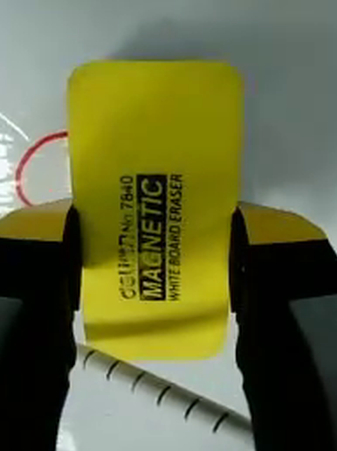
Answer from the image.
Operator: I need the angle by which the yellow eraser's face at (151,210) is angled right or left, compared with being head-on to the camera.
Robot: 1° right
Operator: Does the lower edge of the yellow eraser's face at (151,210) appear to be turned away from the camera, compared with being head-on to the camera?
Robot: Yes
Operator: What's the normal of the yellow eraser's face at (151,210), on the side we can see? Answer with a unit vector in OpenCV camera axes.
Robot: [0.06, 0.38, -0.92]
